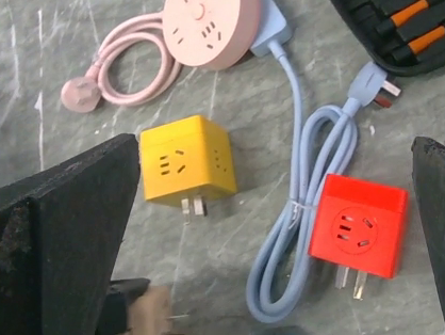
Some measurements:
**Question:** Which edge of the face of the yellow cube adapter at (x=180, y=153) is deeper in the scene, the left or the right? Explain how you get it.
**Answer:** Normal (right, down, forward): (-0.41, -0.18, -0.90)
Result: Left

